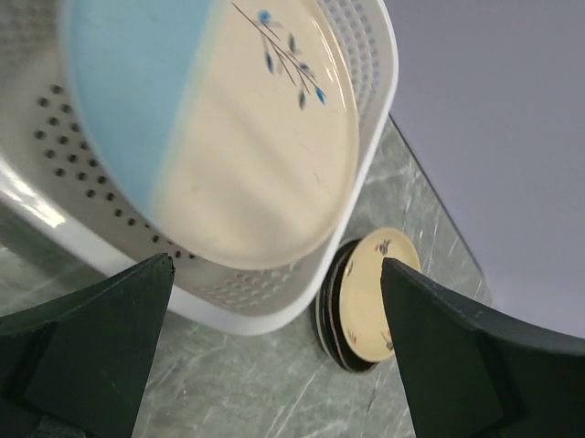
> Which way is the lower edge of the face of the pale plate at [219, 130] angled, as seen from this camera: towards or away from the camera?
towards
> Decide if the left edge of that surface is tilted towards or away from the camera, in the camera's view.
towards
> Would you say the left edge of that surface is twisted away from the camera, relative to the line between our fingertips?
no
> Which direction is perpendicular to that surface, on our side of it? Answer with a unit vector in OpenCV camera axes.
x=0.71, y=-0.08, z=-0.70
